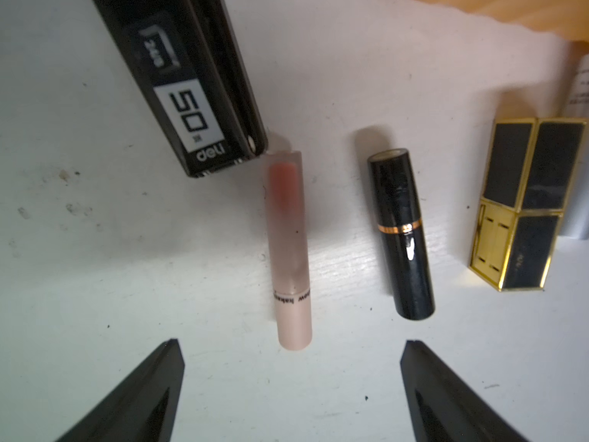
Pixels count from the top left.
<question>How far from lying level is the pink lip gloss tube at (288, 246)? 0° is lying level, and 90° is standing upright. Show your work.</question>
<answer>Ends: upper (281, 151); lower (296, 350)
Axis, lower to upper (right, down, forward): x=-0.07, y=-0.93, z=-0.37
Up: x=0.03, y=0.33, z=-0.94
Result: 2 degrees</answer>
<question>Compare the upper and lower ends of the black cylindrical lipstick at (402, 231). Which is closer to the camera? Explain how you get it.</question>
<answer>Ends: upper (388, 150); lower (418, 320)
Axis, lower to upper (right, down, forward): x=-0.29, y=-0.90, z=-0.33
Result: the upper end</answer>
